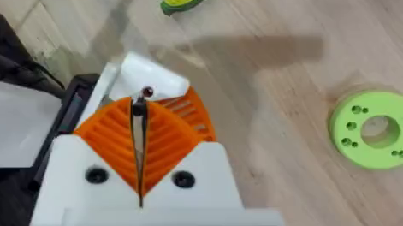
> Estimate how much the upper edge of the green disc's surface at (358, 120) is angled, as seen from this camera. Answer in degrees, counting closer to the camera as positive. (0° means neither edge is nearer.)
15
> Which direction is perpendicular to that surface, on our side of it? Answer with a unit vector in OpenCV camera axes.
(-0.02, 0.24, -0.97)
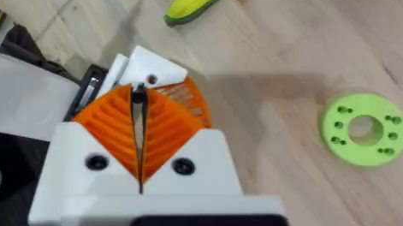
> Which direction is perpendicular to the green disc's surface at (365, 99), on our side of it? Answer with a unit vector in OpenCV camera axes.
(-0.05, 0.14, -0.99)
